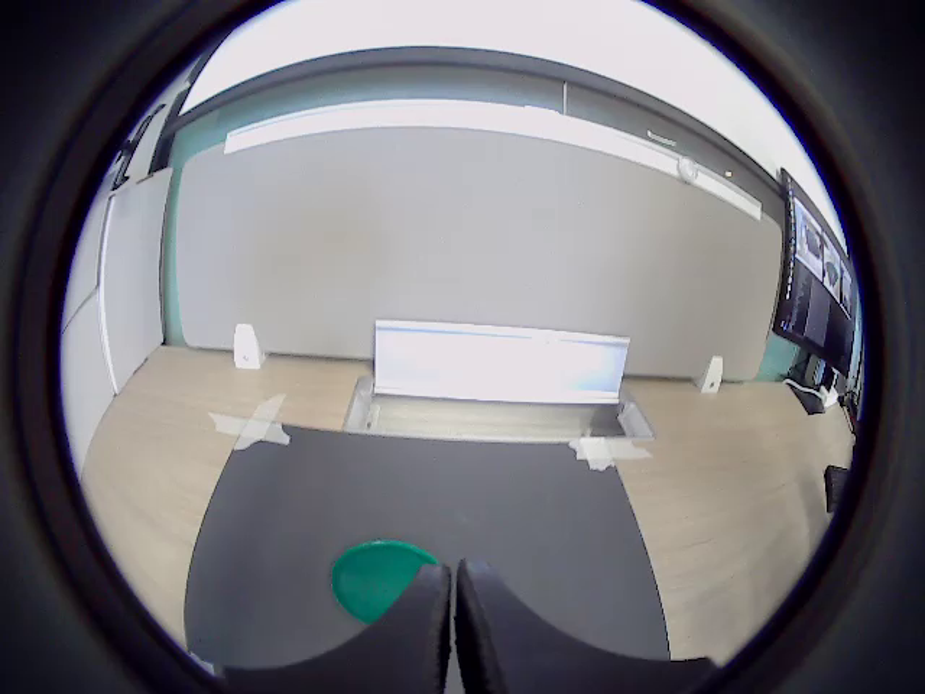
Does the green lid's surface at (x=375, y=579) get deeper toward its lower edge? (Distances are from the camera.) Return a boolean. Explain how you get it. Normal (right, down, forward): (0.09, -0.87, -0.48)
Result: False
